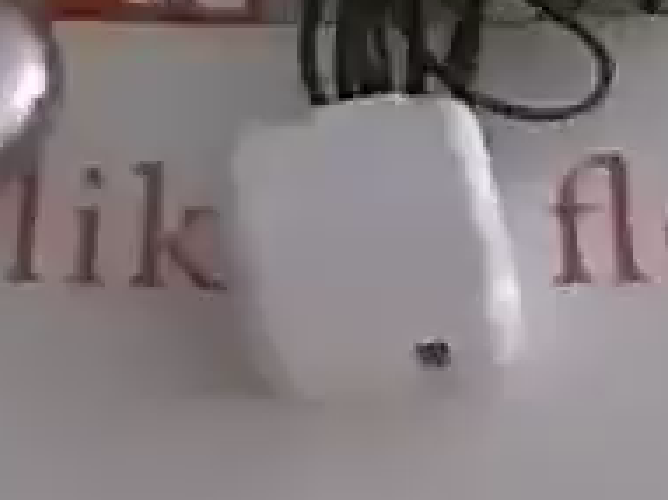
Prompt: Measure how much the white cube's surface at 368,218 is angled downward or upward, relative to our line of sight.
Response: upward by 23 degrees

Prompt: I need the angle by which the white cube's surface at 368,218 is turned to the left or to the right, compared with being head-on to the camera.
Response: to the left by 4 degrees

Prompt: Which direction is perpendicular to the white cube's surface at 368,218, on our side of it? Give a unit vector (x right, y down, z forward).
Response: (-0.07, -0.37, -0.92)

